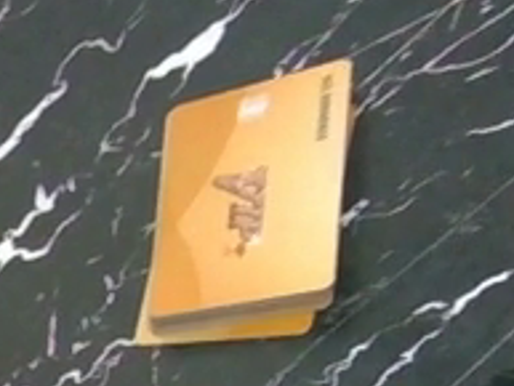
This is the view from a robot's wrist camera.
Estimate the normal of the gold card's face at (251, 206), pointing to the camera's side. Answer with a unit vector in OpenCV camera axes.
(-0.25, -0.56, -0.79)
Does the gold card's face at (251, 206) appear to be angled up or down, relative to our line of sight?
Up.
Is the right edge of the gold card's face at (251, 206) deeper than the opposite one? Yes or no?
No.
